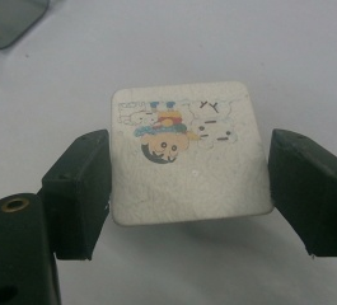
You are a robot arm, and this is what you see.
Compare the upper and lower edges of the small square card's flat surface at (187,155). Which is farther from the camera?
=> upper
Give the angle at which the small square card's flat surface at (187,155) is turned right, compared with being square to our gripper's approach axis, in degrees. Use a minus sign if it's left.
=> -3
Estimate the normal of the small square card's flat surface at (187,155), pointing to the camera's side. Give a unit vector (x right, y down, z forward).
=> x=-0.05, y=-0.29, z=-0.95
